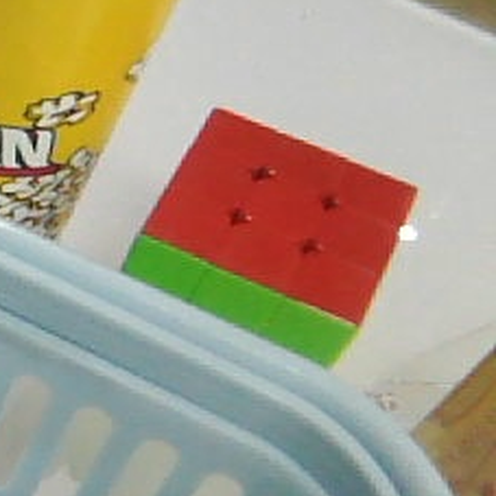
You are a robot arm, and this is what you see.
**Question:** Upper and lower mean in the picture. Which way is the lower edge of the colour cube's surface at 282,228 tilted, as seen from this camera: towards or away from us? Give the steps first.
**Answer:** Normal (right, down, forward): [0.36, -0.65, -0.67]
Result: towards us

